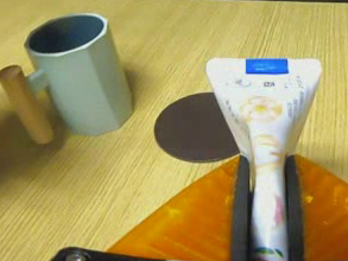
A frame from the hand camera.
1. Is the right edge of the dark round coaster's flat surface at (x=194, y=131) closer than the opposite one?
yes
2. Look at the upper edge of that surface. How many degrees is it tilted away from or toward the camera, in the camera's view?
away by 40 degrees
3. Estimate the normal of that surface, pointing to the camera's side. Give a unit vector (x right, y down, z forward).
x=-0.21, y=-0.64, z=-0.74
